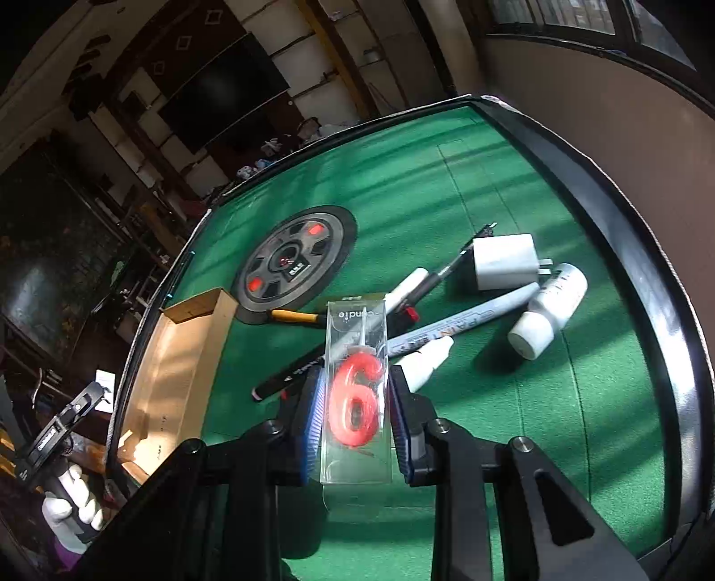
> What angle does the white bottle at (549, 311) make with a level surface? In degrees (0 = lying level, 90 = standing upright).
5 degrees
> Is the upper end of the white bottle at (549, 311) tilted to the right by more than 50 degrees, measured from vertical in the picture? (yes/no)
no
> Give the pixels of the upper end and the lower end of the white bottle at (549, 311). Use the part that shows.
(577, 268) and (517, 352)
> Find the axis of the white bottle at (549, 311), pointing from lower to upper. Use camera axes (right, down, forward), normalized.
(0.72, -0.69, 0.03)
